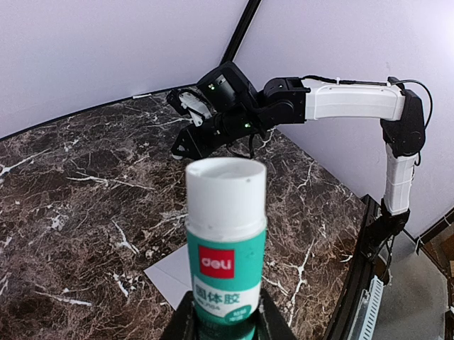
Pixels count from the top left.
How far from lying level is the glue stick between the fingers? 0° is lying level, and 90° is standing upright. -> 54 degrees
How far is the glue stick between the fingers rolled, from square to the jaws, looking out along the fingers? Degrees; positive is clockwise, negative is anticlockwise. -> 0
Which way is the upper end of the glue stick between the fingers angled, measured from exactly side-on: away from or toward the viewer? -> Toward
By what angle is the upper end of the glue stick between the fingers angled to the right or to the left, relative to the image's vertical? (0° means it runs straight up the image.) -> Left by 1 degree
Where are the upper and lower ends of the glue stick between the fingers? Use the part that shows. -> (x=223, y=157) and (x=227, y=324)
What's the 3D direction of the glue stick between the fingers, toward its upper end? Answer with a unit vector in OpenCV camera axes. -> x=-0.02, y=-0.97, z=-0.26
